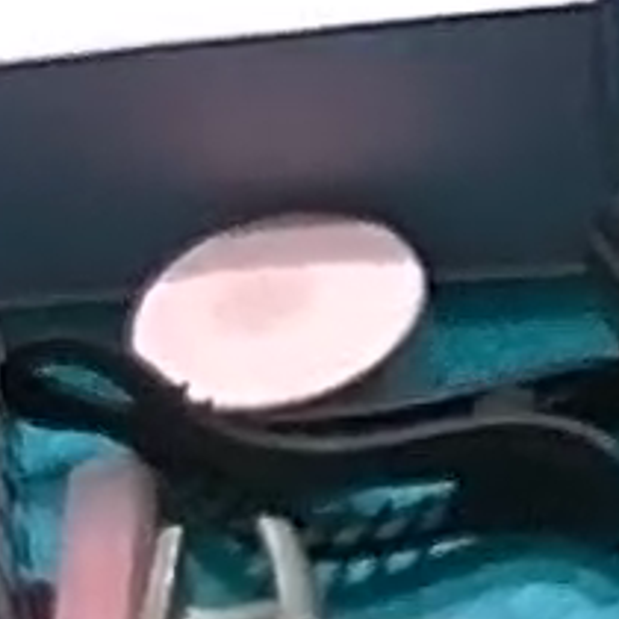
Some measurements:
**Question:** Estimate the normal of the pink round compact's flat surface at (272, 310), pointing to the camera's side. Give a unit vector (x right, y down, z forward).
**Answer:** (-0.21, -0.73, -0.65)

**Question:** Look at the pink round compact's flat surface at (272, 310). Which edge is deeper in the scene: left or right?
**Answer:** left

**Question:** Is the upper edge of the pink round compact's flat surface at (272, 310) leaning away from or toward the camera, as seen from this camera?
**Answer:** away

